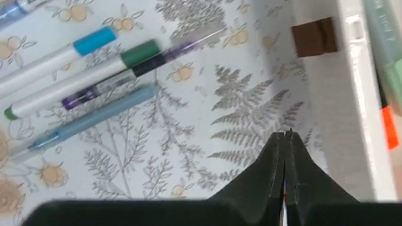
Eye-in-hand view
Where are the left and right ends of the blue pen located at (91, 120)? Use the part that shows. (10, 159) and (157, 86)
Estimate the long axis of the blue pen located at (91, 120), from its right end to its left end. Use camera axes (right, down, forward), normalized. x=-0.88, y=0.47, z=0.04
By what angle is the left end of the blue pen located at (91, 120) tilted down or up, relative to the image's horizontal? Down by 26°.
